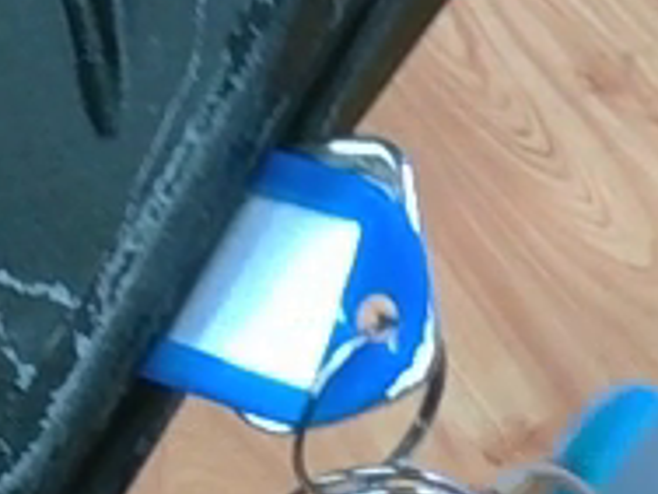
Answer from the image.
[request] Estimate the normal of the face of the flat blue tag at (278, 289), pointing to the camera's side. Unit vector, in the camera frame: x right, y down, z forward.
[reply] [-0.32, -0.20, -0.93]
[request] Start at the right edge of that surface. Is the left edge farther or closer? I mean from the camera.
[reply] farther
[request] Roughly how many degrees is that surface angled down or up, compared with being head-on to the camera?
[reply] up by 11 degrees
